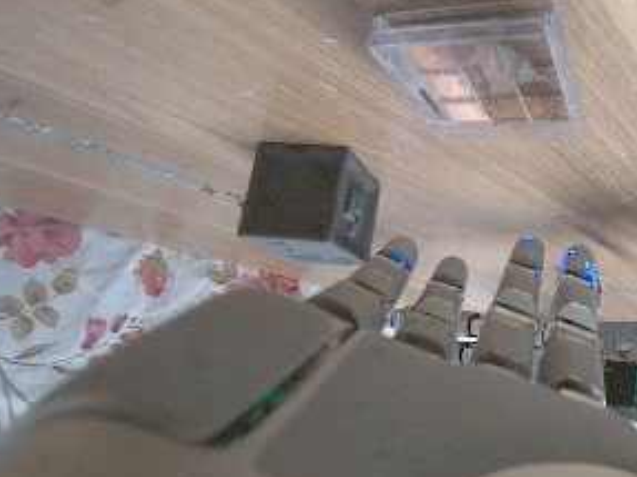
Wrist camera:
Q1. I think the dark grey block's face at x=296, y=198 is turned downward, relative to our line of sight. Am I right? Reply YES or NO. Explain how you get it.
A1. Normal (right, down, forward): (-0.40, -0.34, -0.85)
Result: NO

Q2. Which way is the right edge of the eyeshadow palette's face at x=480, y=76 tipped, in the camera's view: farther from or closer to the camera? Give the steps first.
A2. Normal (right, down, forward): (-0.16, 0.95, -0.27)
Result: Closer to the camera.

